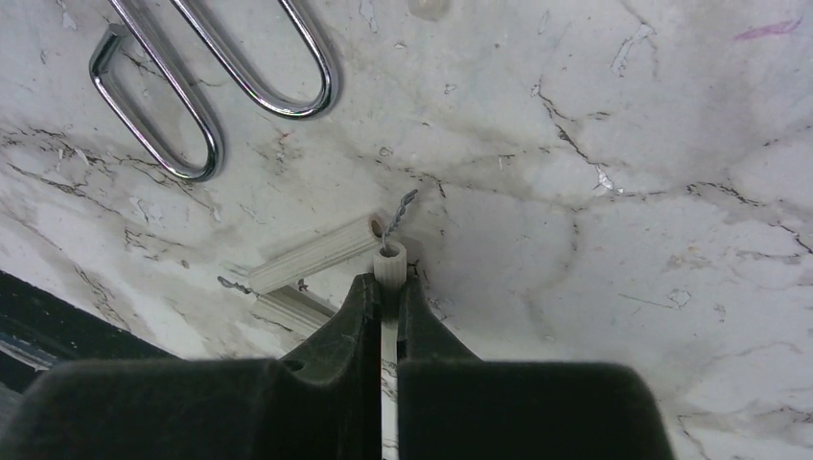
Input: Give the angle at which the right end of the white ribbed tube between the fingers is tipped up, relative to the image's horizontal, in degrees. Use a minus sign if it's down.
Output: 24
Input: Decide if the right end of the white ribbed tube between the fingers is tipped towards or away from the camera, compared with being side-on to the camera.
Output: Towards
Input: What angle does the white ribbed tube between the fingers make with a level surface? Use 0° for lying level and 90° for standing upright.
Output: 1 degree
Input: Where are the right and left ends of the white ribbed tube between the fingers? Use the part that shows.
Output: (383, 226) and (249, 285)
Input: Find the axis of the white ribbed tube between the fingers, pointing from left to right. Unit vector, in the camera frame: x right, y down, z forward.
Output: [0.83, -0.35, -0.43]
